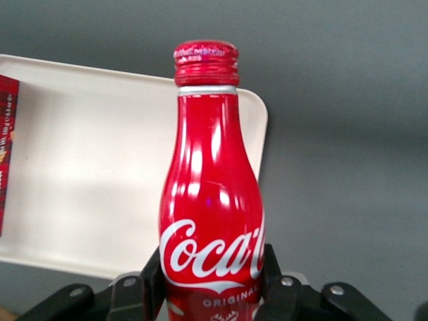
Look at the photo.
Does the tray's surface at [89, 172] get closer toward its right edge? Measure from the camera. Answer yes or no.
yes
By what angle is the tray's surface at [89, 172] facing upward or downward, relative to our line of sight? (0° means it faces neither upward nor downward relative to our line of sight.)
down by 3 degrees
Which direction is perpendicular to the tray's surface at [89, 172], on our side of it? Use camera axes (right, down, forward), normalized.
[-0.07, 0.01, -1.00]
